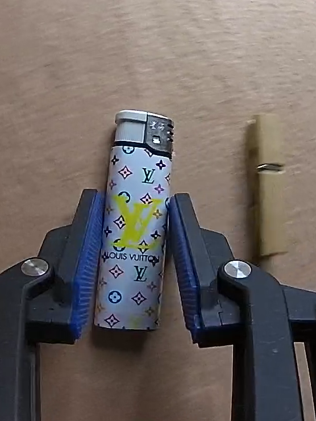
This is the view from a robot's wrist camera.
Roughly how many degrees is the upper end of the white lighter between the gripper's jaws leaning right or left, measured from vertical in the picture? Right by 4°.
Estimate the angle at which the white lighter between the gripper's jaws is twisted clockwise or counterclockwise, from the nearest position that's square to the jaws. Clockwise by 4°.
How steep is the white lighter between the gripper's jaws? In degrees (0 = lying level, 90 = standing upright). 1°.
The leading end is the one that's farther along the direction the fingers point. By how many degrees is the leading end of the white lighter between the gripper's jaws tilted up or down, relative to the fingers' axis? Up by 52°.
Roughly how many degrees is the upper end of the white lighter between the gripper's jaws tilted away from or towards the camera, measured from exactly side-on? Away from the camera by 5°.
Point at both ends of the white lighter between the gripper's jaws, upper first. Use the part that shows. (143, 111) and (129, 331)
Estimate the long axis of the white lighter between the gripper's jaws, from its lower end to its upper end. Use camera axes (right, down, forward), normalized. (0.05, -0.99, 0.12)
